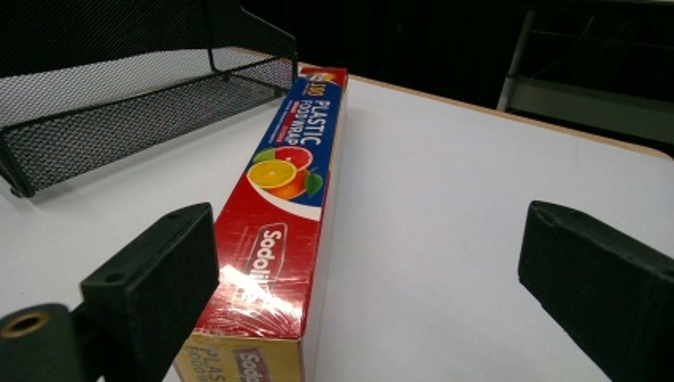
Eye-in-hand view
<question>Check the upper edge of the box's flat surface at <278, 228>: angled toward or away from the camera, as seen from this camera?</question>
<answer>away</answer>
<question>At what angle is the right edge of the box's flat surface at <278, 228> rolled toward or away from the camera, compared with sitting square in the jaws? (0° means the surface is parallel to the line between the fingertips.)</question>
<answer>away by 1 degree</answer>
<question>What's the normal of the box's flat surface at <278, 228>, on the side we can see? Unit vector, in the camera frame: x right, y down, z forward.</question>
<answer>[0.03, -0.81, -0.58]</answer>
